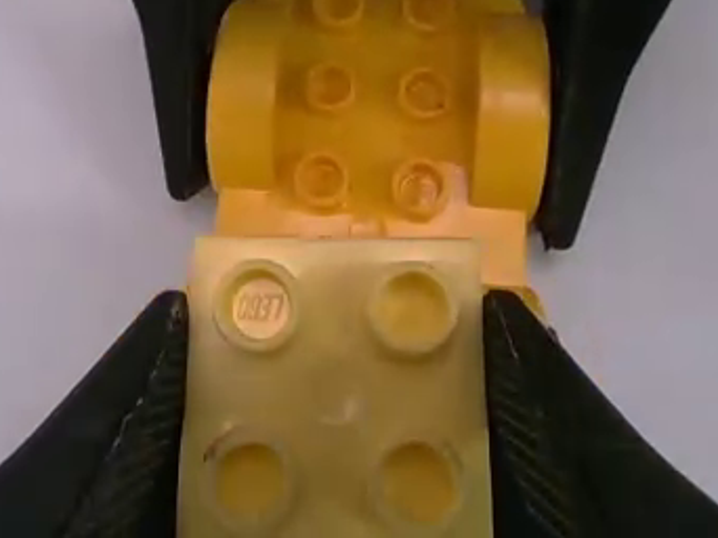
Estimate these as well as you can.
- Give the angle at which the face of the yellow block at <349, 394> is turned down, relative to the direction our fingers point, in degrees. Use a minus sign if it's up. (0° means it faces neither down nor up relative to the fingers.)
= -41
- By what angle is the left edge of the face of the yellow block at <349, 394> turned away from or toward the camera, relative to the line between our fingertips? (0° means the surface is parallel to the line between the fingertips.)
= away from the camera by 2°
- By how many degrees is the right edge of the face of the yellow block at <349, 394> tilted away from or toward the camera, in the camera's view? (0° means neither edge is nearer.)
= 0°
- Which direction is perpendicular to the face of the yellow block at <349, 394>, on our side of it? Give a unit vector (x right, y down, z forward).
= (0.01, 0.02, -1.00)
